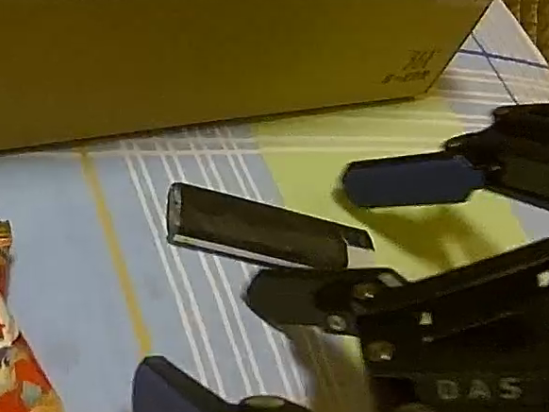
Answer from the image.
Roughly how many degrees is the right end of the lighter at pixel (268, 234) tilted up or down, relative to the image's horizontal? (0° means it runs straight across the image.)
11° down

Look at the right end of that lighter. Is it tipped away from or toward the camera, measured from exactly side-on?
Away

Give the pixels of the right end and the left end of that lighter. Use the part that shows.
(371, 255) and (164, 214)

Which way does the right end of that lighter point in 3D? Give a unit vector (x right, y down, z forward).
[0.89, 0.18, 0.41]

